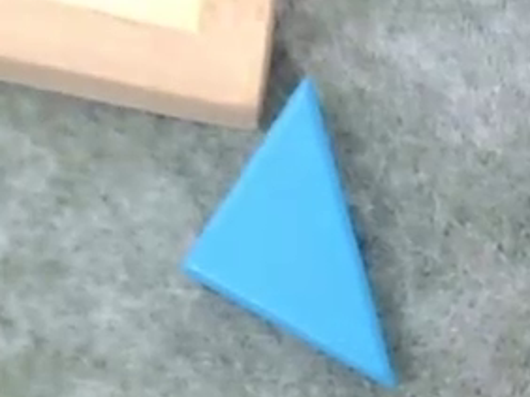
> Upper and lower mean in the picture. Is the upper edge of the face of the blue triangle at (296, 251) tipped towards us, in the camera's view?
nope
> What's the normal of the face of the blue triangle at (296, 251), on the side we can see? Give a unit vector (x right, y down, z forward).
[-0.02, -0.27, -0.96]
